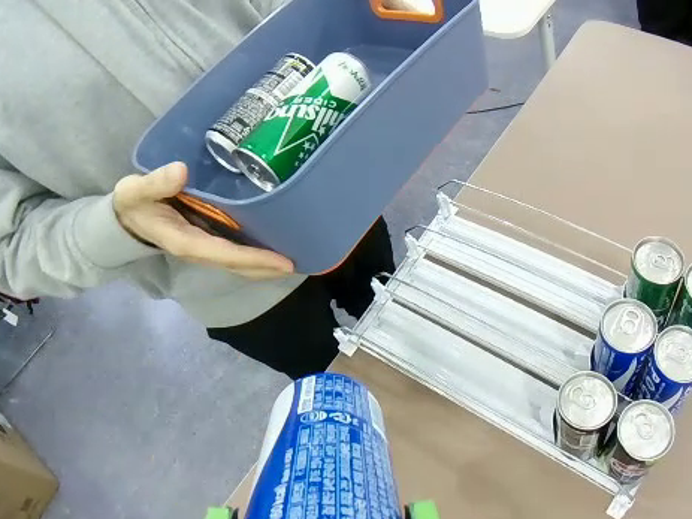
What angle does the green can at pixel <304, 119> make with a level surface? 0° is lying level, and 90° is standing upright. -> 0 degrees
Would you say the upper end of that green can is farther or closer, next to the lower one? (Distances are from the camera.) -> farther
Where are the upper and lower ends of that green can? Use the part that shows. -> <362, 63> and <248, 177>
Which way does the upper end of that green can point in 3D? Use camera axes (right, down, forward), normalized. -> (0.62, -0.74, 0.26)
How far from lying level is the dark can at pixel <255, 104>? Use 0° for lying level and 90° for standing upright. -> 2 degrees
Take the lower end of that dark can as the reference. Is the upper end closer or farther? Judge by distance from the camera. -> farther
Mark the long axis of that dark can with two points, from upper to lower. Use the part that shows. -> <304, 55> and <208, 154>
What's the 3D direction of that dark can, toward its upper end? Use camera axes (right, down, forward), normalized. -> (0.60, -0.76, 0.25)
